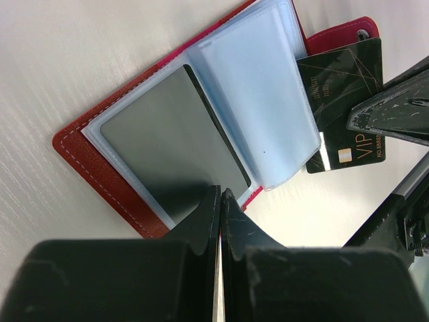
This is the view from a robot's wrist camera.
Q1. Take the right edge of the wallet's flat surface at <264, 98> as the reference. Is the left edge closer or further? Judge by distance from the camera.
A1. Closer.

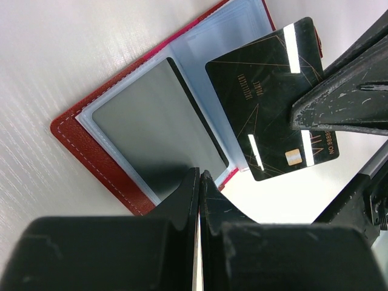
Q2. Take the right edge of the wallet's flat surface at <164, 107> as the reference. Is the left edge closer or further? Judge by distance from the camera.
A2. Closer.

